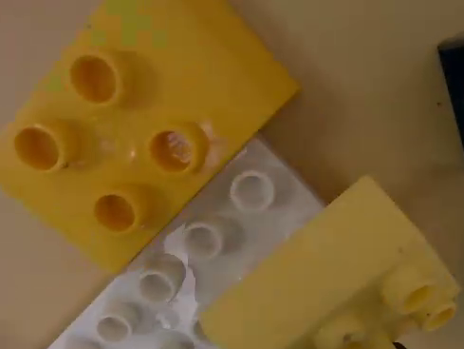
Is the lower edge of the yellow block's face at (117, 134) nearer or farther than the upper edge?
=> Farther
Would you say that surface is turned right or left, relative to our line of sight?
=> Left
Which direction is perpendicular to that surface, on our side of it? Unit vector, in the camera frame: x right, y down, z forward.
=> x=-0.16, y=0.21, z=-0.96
